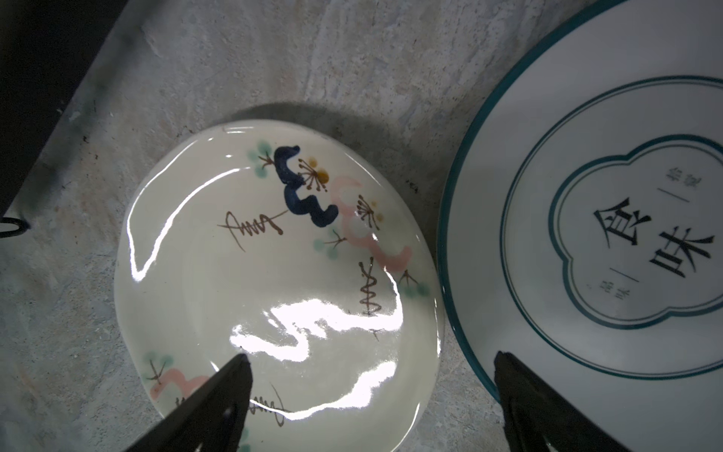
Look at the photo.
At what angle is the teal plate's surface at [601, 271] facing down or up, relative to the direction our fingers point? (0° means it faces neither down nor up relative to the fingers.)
20° up

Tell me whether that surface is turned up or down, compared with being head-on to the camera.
down

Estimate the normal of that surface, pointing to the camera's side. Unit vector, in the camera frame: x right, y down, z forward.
x=-0.22, y=0.12, z=-0.97

